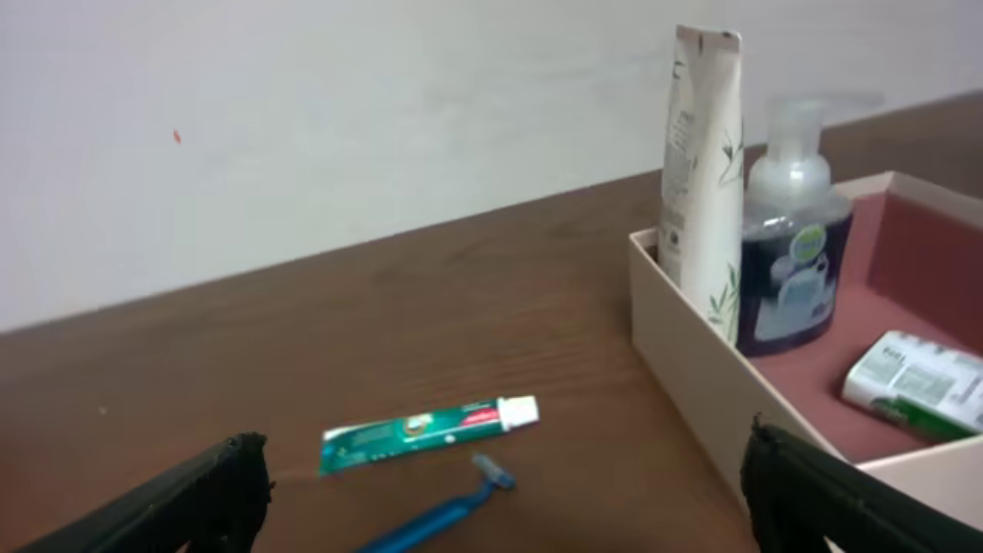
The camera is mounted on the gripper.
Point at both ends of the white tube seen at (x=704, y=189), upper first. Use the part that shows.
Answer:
(x=702, y=22) and (x=705, y=342)
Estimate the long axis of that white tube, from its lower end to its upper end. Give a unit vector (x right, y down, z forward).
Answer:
[-0.18, -0.89, -0.41]
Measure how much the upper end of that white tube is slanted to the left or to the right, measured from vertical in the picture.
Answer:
left by 1°
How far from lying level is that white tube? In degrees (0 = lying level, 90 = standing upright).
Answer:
84°
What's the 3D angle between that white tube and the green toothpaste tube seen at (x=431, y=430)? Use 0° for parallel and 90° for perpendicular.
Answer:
88°
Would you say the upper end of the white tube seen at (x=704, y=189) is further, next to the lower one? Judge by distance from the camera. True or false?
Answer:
false
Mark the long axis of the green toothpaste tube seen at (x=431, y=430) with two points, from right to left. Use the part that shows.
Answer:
(x=537, y=407) and (x=318, y=455)
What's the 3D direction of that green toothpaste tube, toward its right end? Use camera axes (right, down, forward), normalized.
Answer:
[0.97, -0.23, -0.04]
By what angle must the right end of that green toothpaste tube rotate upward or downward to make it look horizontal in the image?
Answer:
turn it down by 12°
